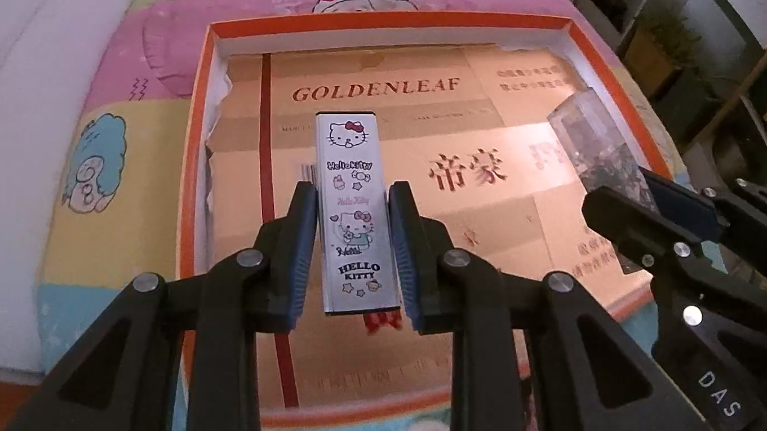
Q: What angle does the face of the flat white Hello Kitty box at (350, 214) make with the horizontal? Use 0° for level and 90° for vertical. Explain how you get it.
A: Normal (right, down, forward): x=0.20, y=-0.29, z=-0.94
Up: x=0.13, y=-0.36, z=-0.92
Result: 5°
